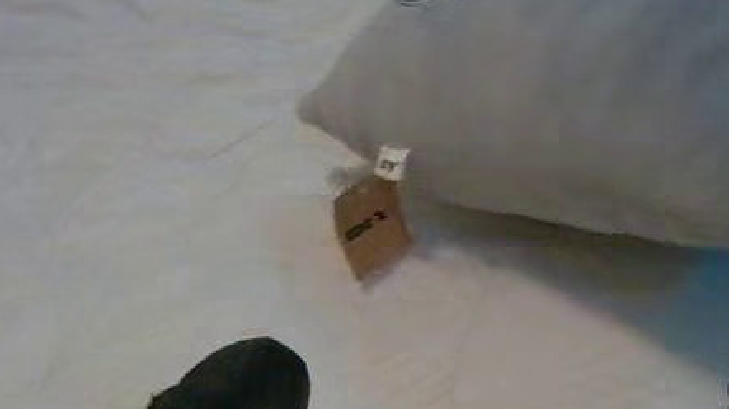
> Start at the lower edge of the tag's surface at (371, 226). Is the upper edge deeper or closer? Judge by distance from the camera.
closer
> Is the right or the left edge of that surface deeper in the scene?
the right edge
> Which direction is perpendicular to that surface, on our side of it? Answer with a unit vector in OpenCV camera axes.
(0.60, 0.20, -0.78)
